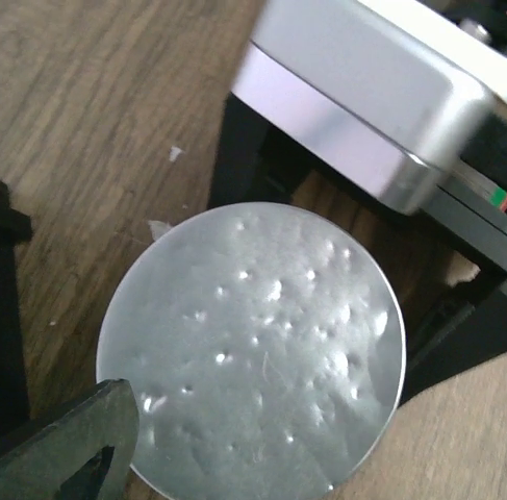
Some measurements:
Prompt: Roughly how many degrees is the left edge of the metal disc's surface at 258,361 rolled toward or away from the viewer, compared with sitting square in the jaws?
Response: 3° toward the viewer

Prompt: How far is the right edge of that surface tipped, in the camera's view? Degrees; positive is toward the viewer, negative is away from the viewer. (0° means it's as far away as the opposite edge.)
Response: 6

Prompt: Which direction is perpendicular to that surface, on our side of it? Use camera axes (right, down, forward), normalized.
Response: x=-0.12, y=-0.34, z=-0.93

